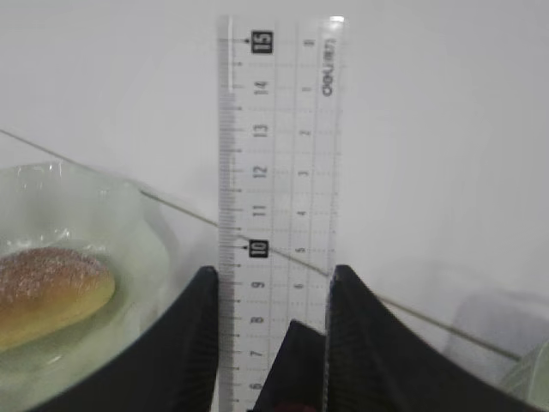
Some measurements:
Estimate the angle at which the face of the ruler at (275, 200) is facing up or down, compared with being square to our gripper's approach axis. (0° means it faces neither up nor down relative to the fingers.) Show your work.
Normal (right, down, forward): x=0.09, y=0.29, z=-0.95
Fingers: x=-0.02, y=-0.45, z=0.89
Result: 9° up
